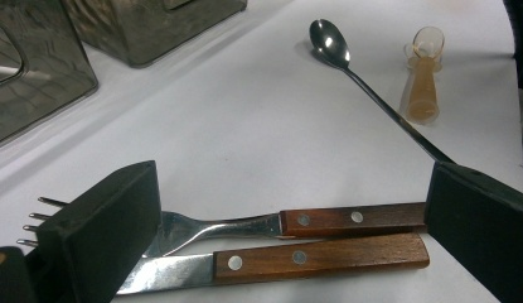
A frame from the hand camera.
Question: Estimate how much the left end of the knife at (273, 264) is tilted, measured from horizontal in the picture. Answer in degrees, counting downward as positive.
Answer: 6

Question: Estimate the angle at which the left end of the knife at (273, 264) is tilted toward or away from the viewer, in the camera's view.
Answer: 6 degrees toward

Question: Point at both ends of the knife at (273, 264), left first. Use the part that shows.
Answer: (119, 278) and (425, 248)

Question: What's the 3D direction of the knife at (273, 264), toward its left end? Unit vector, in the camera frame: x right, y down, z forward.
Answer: [-1.00, 0.06, -0.07]

